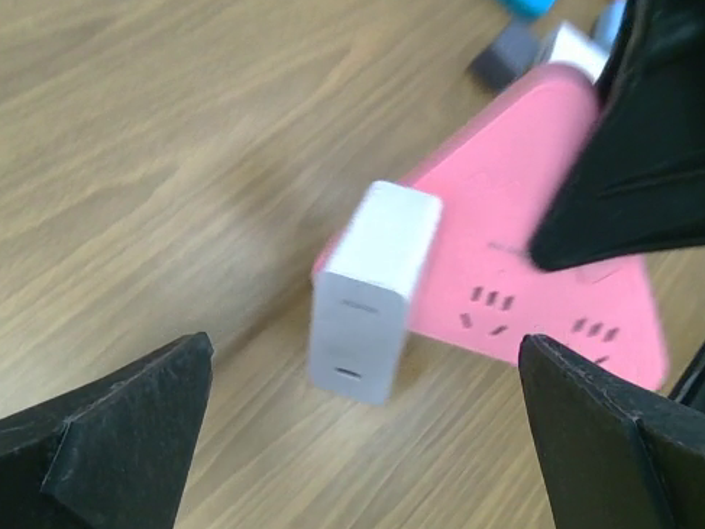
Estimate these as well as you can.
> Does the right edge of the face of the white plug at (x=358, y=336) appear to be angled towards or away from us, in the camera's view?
Towards us
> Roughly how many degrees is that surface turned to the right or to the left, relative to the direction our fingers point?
17° to the left
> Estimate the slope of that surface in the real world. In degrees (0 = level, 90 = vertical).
70°
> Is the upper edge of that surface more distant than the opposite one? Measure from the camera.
Nope
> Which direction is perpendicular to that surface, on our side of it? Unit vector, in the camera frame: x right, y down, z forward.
[-0.33, 0.67, -0.66]
